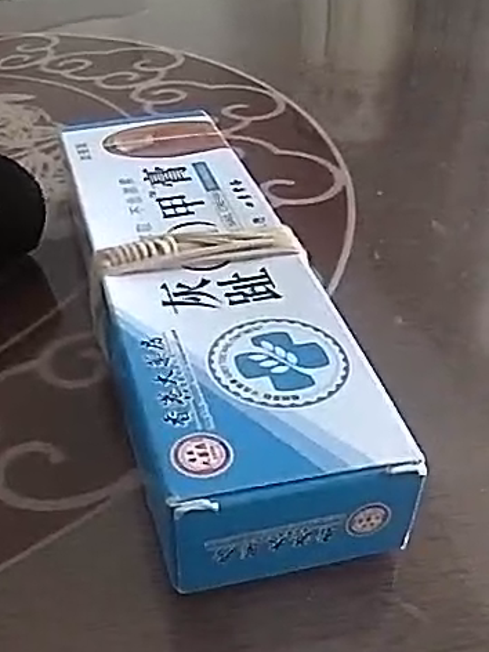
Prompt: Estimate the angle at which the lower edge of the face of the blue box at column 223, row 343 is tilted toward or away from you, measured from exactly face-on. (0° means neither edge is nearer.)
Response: Toward me by 52 deg.

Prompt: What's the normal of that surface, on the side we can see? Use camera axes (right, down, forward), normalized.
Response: [0.04, -0.80, -0.59]

